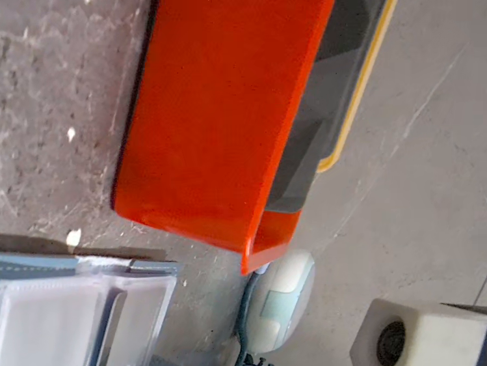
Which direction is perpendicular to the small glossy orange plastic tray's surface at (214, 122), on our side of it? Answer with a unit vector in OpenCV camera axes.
(-0.40, -0.11, -0.91)
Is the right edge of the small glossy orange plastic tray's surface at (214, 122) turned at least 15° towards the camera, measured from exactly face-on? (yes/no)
Yes
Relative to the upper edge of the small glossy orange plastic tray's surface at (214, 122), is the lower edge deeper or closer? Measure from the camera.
Closer
